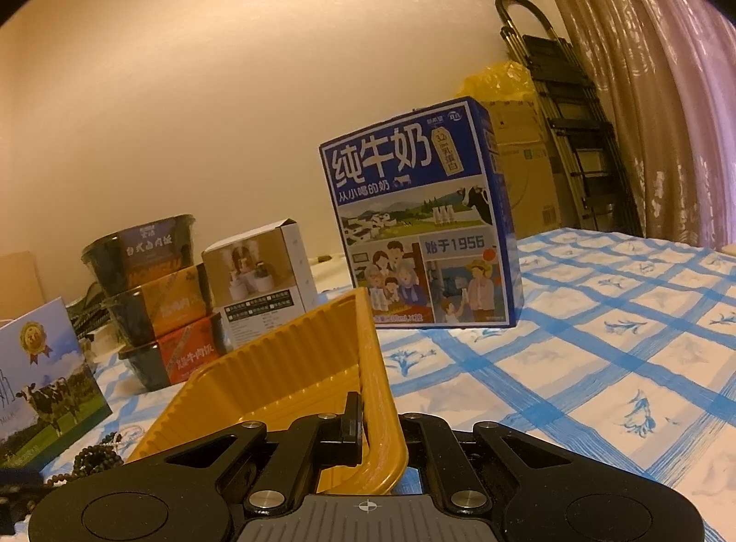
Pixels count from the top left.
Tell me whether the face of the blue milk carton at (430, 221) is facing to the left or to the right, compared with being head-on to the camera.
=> To the left.
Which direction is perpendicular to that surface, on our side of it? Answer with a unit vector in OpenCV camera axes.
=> [-0.51, 0.26, -0.82]
